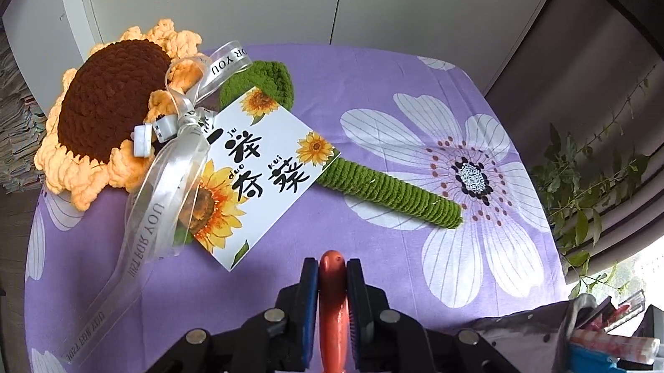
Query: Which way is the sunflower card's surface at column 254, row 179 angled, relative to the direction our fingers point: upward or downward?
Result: up
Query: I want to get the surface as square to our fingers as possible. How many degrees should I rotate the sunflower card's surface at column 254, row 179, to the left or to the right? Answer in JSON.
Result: {"turn": "left", "degrees": 13}
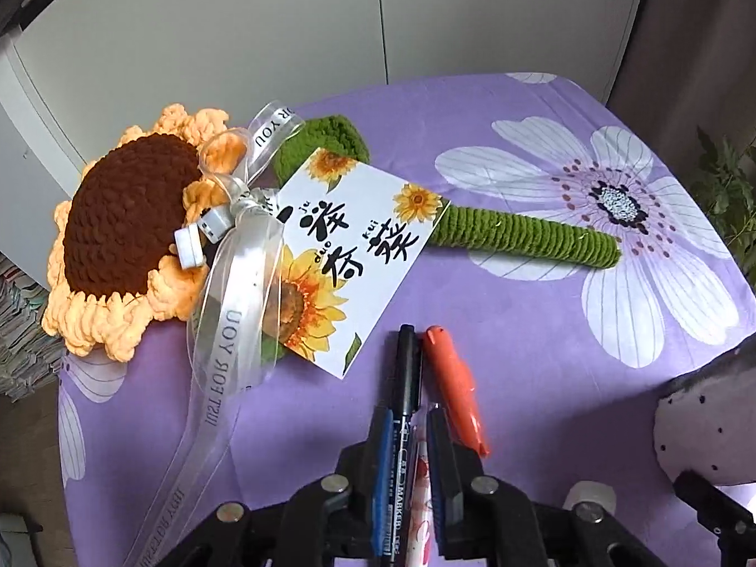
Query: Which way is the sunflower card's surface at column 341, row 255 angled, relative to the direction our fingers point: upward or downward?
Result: up
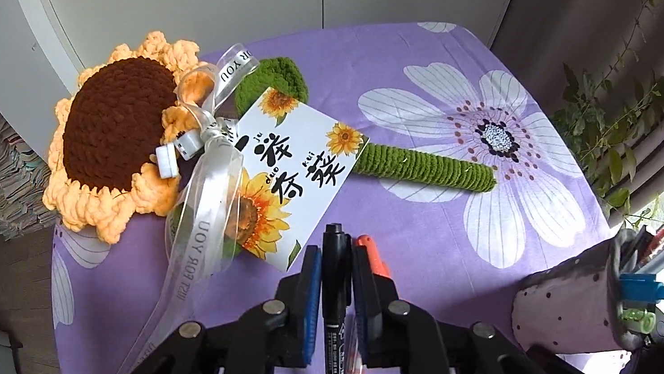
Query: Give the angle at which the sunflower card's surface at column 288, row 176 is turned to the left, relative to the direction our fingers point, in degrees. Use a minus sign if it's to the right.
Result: -7
